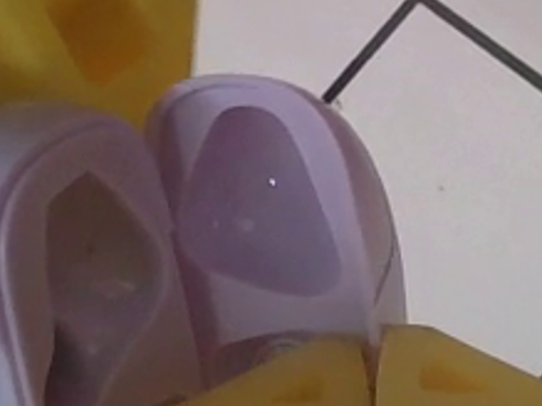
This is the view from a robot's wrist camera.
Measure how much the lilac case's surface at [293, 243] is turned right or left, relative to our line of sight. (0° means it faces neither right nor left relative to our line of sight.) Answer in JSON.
{"direction": "left", "degrees": 31}
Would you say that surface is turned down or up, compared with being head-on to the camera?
down
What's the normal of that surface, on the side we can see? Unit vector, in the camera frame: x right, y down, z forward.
[-0.50, 0.30, -0.81]
